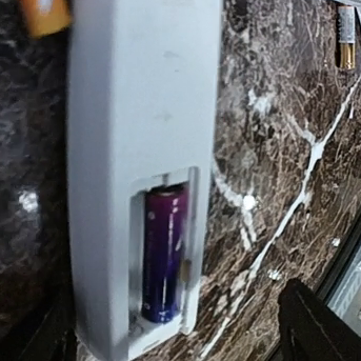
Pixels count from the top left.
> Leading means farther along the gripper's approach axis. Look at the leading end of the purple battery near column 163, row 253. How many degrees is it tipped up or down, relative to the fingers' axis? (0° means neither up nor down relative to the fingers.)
up by 74°
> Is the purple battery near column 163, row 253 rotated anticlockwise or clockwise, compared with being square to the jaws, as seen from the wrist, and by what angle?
clockwise by 5°
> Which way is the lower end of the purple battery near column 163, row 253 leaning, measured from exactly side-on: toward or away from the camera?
away from the camera
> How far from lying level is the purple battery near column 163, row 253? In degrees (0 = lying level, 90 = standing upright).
2°
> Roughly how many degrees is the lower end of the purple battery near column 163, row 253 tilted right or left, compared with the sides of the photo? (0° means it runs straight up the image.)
left by 4°
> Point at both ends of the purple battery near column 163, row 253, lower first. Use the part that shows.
column 159, row 323 and column 167, row 184
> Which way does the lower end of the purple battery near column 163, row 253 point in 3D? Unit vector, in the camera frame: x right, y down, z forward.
[-0.07, 0.94, 0.33]
